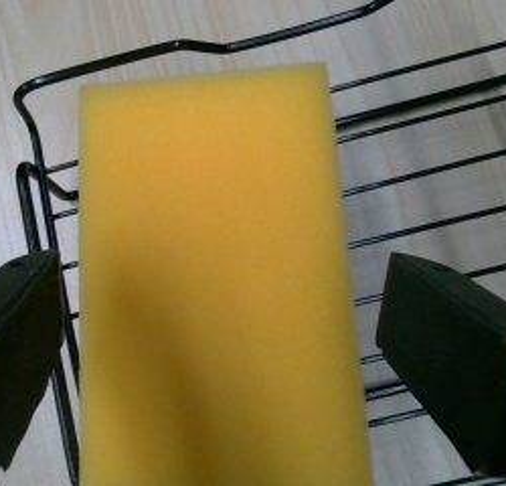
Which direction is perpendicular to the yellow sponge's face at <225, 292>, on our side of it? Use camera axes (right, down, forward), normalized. x=0.08, y=-0.20, z=-0.98
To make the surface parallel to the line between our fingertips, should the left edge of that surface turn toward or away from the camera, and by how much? turn it toward the camera by 6°
